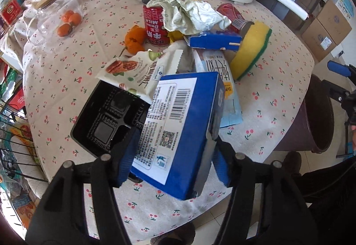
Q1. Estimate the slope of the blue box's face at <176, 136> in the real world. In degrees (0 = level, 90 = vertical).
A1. 34 degrees.

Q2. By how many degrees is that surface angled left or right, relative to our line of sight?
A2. Left by 30 degrees.

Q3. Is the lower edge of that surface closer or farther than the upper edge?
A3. Closer.

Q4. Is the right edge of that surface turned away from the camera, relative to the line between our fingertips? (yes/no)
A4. No.

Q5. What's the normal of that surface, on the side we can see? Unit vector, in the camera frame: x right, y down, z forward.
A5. x=-0.48, y=-0.31, z=-0.82

